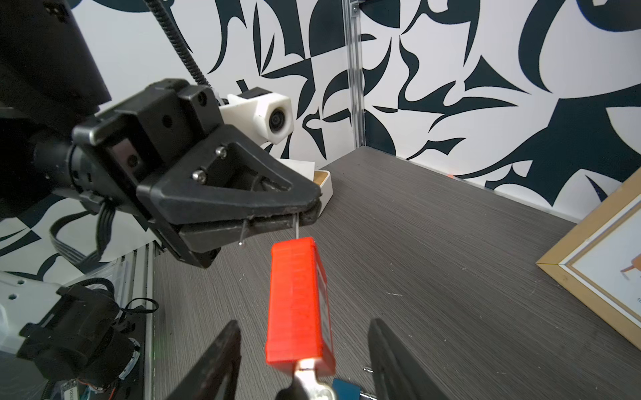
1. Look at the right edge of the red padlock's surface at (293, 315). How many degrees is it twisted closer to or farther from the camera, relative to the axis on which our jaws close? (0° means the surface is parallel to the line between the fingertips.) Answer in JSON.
{"direction": "closer", "degrees": 16}
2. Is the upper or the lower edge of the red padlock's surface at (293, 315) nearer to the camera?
The lower edge.
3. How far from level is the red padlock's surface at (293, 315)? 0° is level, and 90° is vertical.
10 deg.
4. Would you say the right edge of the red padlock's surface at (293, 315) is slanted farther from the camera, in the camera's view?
Nope.
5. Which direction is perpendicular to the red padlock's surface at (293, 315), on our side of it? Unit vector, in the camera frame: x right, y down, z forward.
[-0.24, -0.69, -0.68]
